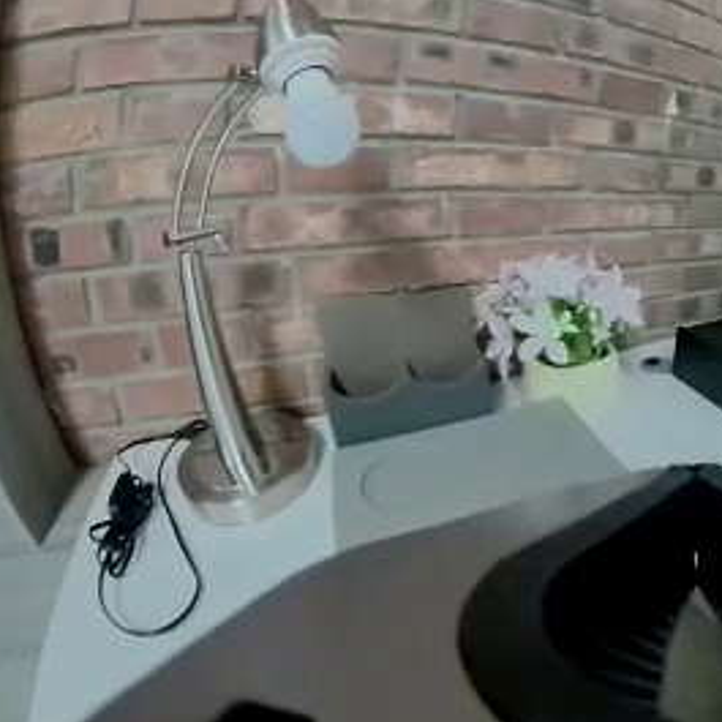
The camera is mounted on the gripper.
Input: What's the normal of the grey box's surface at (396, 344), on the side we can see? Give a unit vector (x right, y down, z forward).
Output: [-0.05, 0.23, -0.97]
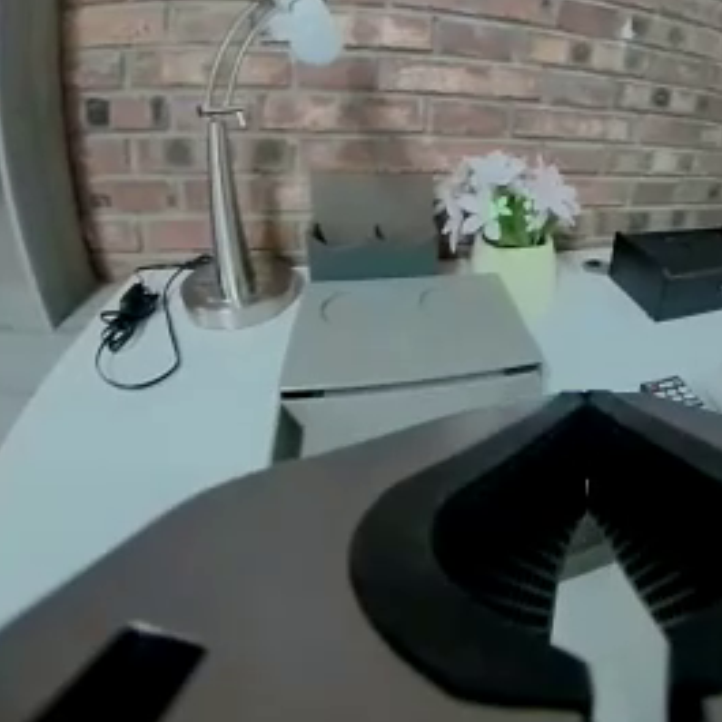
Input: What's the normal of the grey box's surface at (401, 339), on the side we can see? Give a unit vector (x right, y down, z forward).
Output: [-0.11, -0.76, -0.64]
